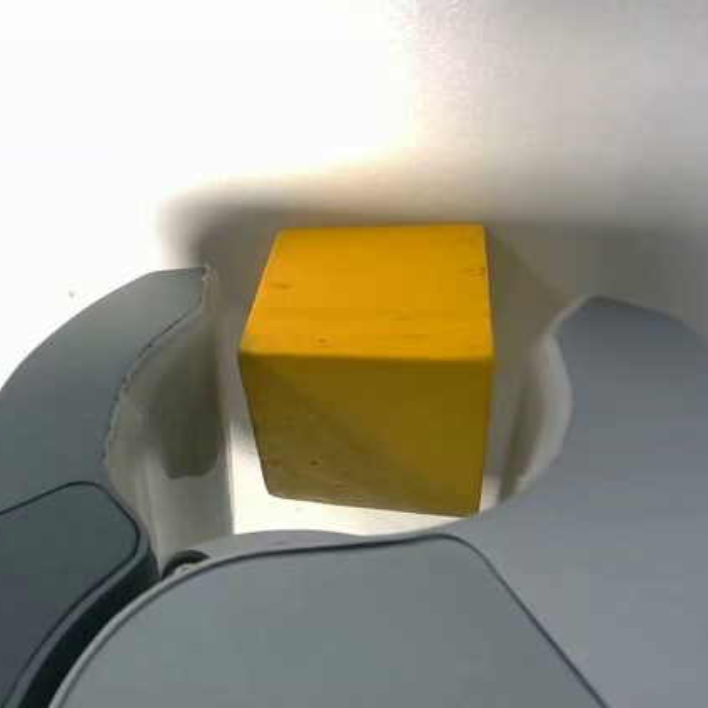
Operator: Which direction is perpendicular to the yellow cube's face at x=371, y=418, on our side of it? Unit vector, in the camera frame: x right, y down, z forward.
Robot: [-0.10, 0.62, -0.78]
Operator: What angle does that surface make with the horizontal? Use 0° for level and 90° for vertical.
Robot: 2°
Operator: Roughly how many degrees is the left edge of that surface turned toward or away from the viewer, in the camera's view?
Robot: 7° away
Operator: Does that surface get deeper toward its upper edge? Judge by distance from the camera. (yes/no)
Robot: no
